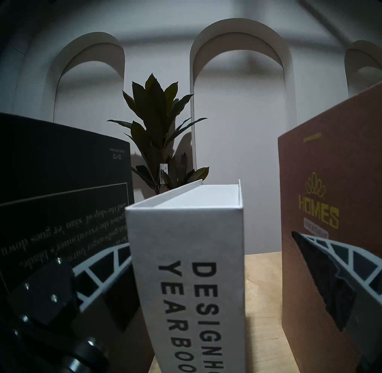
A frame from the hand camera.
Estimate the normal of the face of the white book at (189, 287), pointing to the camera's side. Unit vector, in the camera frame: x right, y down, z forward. [-0.23, 0.10, -0.97]
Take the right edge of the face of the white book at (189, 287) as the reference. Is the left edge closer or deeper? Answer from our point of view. Deeper
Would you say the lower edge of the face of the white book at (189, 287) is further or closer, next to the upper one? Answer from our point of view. Further
